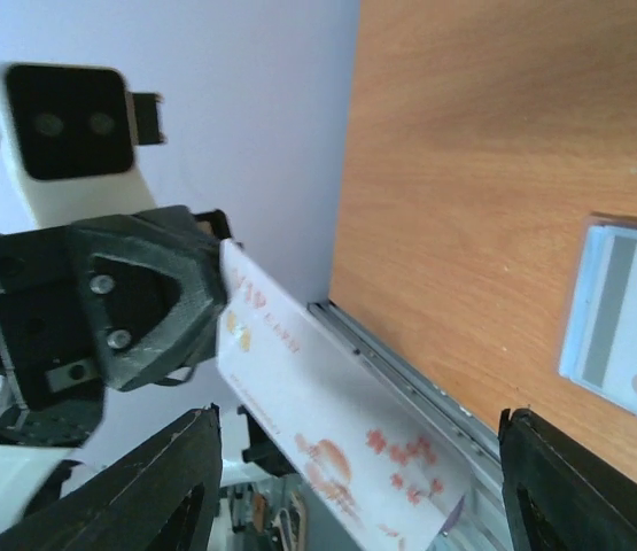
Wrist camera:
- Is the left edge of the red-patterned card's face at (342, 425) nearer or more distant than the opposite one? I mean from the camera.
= more distant
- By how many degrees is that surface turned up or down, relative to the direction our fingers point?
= 9 deg up
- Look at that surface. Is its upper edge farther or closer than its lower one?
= closer
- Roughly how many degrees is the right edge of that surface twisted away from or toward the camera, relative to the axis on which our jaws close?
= 42 deg toward
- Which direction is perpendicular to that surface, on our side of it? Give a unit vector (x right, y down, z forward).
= x=-0.74, y=0.22, z=-0.64
